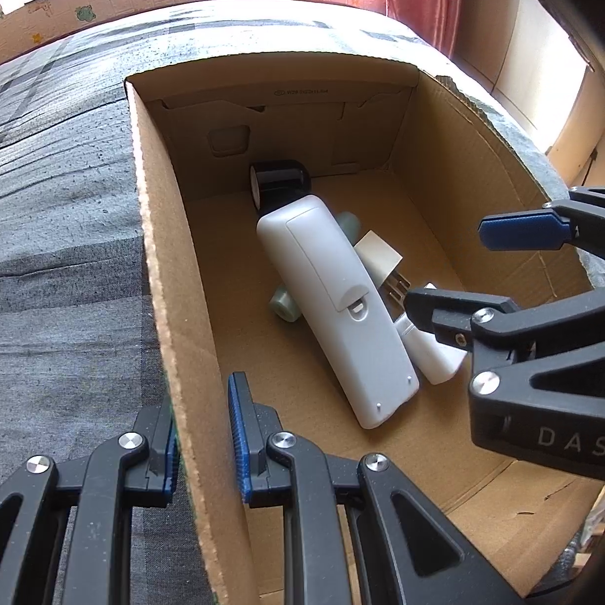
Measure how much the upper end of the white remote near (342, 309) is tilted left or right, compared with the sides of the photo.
left by 28 degrees
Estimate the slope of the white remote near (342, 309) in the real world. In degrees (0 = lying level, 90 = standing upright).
19 degrees
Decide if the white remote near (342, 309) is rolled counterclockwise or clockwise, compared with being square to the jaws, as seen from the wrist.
counterclockwise
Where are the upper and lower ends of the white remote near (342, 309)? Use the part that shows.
(280, 205) and (392, 418)
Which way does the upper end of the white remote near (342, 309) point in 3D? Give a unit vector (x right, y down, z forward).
x=-0.49, y=-0.87, z=-0.05
